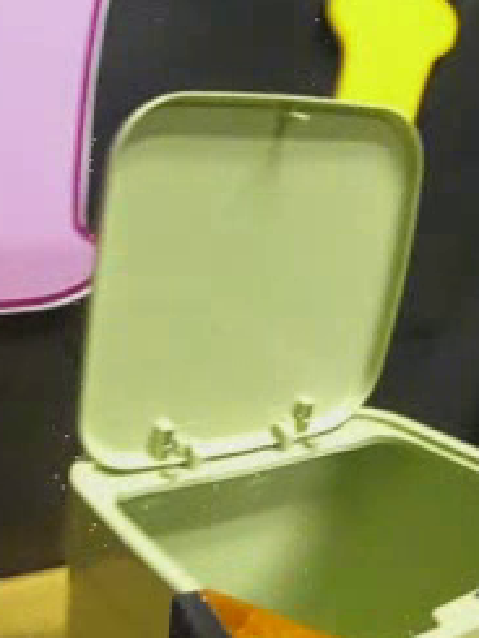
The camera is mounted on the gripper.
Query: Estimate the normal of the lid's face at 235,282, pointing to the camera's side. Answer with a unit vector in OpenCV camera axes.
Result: (0.58, 0.30, -0.76)
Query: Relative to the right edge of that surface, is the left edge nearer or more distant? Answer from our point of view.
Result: nearer
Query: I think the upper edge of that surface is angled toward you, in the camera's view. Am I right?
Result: yes
